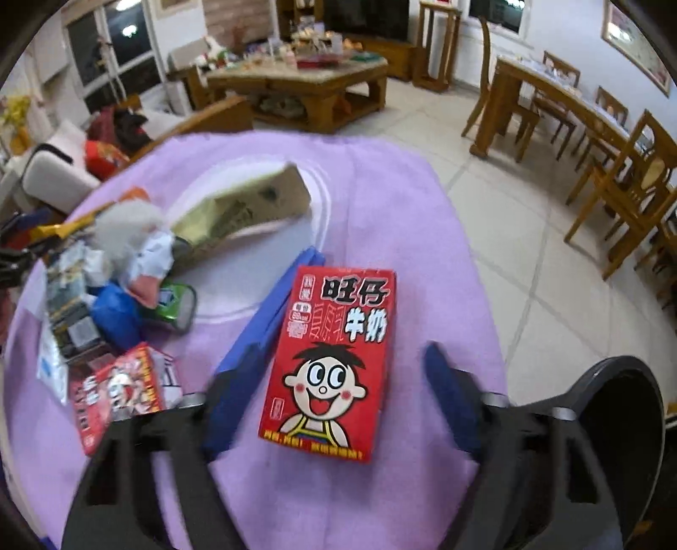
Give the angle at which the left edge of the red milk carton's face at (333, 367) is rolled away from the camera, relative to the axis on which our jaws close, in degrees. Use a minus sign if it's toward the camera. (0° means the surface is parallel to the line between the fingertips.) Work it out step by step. Normal (right, down, forward): (-0.12, -0.48, -0.87)
Line between the fingertips: (1.00, 0.00, 0.00)
Result: 7
